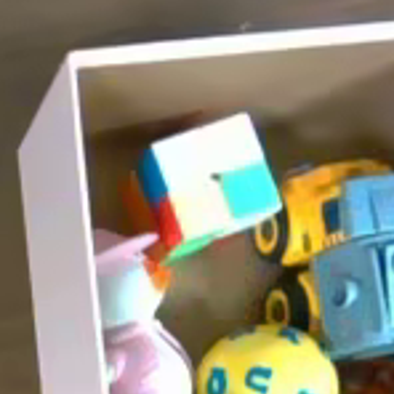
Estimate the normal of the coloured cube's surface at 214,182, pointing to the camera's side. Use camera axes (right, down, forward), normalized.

x=0.37, y=-0.30, z=-0.88

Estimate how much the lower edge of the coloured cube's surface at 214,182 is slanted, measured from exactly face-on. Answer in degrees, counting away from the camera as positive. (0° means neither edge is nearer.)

-20

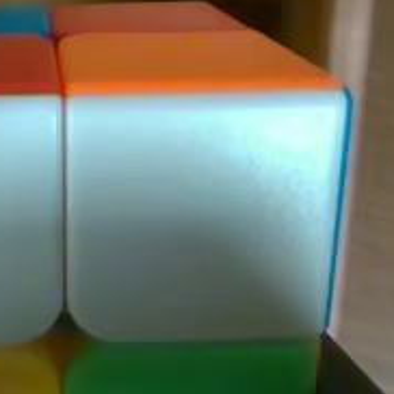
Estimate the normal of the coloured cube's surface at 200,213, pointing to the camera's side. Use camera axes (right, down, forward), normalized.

x=0.18, y=0.41, z=-0.89

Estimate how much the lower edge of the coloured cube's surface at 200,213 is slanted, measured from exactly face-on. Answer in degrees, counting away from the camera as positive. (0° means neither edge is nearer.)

26

